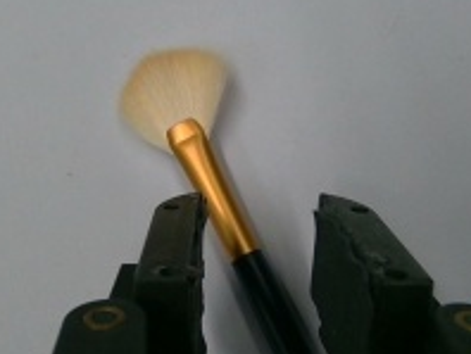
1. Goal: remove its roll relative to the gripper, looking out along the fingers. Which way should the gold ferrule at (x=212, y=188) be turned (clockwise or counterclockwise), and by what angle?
Turn it 30 deg clockwise
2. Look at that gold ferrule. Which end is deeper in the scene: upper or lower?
The upper end
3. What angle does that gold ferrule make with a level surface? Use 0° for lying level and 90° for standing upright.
6 deg
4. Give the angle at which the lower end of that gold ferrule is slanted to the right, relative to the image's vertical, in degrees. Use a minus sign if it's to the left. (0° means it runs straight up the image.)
28
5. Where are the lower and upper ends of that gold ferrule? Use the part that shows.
(x=247, y=254) and (x=178, y=122)
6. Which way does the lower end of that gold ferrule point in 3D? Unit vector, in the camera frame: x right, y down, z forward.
[0.46, 0.87, -0.17]
